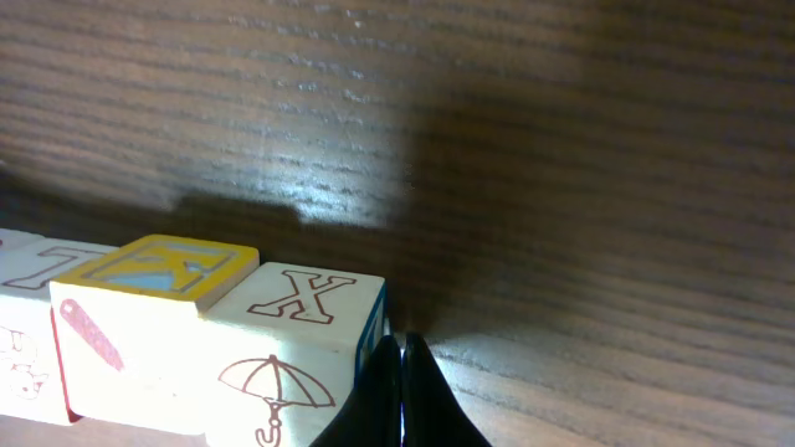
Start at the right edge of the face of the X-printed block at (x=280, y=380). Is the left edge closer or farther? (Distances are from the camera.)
Farther

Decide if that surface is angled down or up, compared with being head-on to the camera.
Down

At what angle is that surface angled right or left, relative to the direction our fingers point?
Left by 8°

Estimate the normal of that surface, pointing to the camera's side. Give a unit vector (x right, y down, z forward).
(-0.14, 0.30, -0.94)

